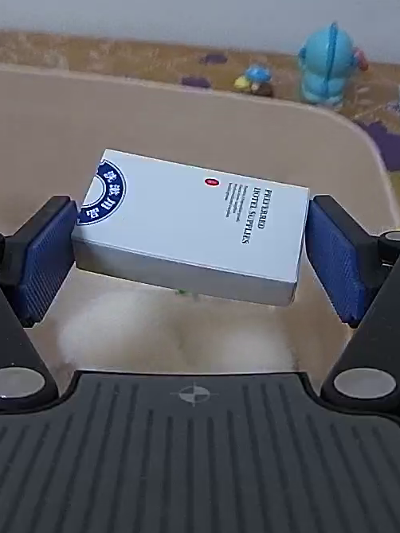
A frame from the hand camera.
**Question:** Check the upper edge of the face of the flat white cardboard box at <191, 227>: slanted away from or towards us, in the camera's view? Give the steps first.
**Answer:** Normal (right, down, forward): (0.01, -0.40, -0.92)
Result: Away.

